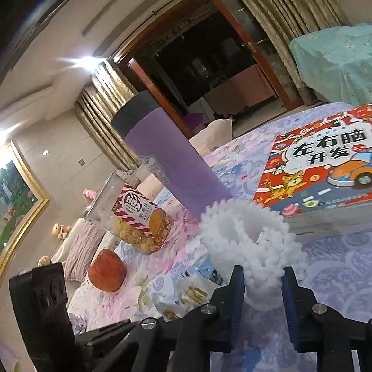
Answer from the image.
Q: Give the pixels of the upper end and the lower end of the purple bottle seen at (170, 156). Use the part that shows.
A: (125, 103) and (218, 209)
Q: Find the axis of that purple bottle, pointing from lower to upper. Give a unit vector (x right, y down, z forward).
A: (-0.67, -0.70, -0.24)
